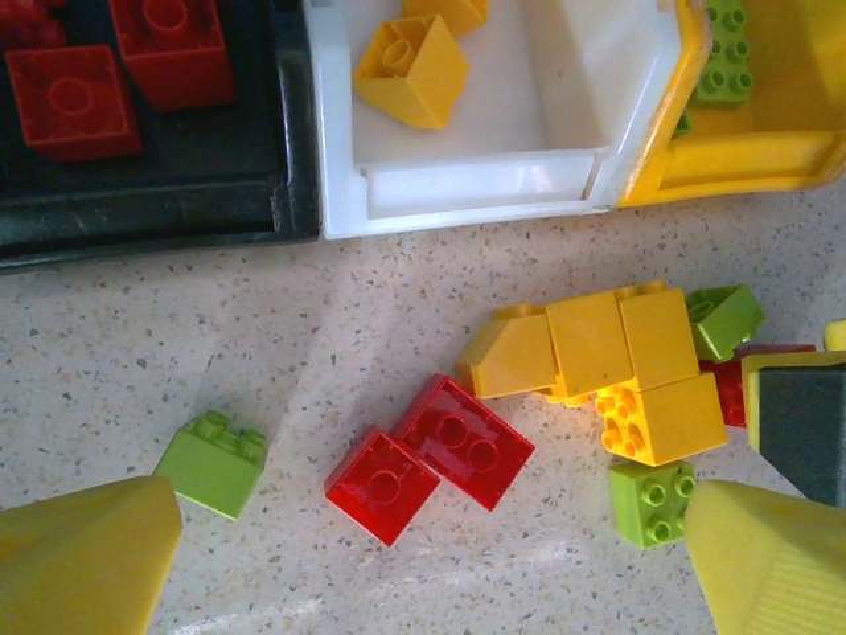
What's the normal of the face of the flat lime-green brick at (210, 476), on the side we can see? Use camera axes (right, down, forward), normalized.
(0.24, -0.08, -0.97)

